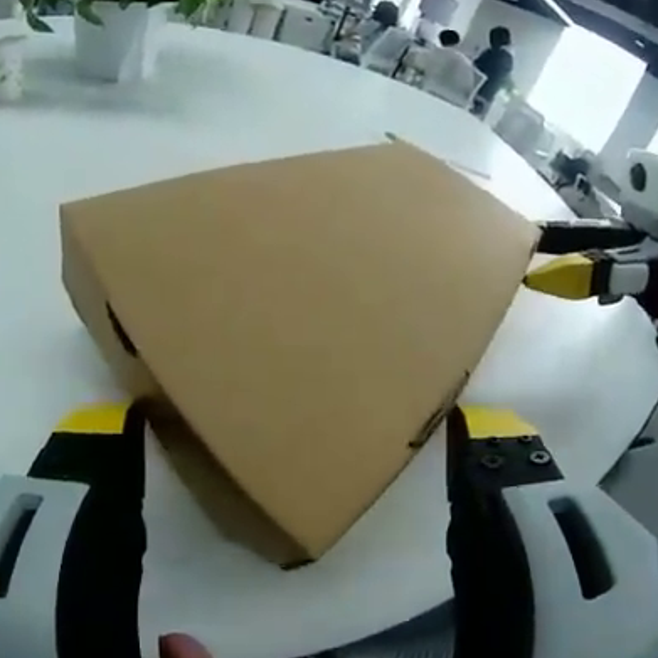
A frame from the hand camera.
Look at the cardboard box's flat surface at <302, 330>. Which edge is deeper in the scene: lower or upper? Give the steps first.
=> Normal (right, down, forward): x=0.34, y=-0.56, z=-0.75
Result: the upper edge
